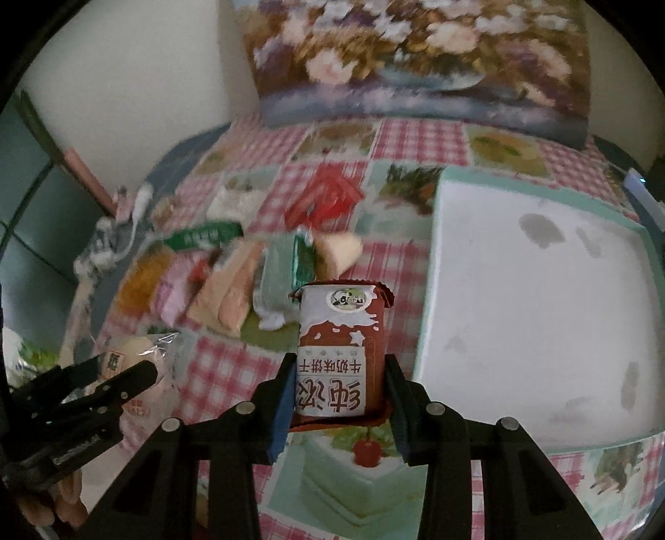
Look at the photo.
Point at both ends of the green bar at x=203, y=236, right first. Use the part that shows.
x=242, y=229 and x=163, y=245
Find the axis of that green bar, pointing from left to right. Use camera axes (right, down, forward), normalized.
[0.98, -0.13, 0.17]
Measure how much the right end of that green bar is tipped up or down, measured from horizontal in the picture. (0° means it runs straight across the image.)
Up by 11 degrees.
